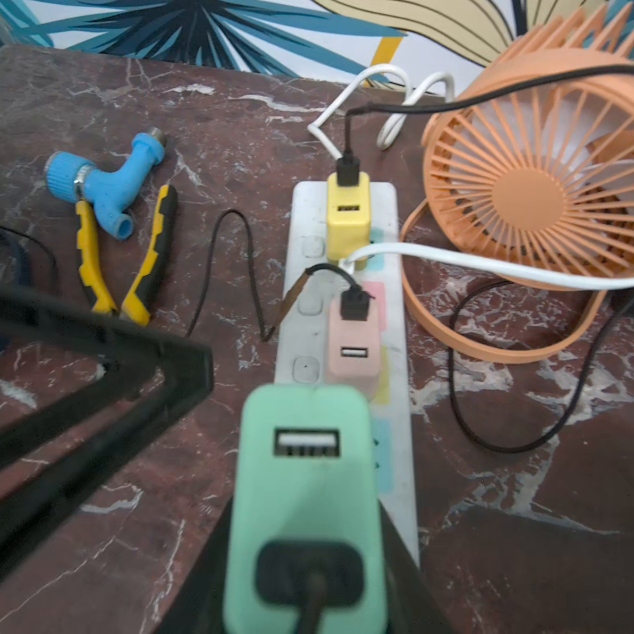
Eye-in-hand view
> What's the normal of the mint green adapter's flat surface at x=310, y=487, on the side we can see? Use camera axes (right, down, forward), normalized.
x=-0.03, y=-0.43, z=-0.90
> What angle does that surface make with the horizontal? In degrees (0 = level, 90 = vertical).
2°
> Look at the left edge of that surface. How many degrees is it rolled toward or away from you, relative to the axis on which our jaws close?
Away by 4°
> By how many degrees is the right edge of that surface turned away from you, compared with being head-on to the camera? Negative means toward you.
-3
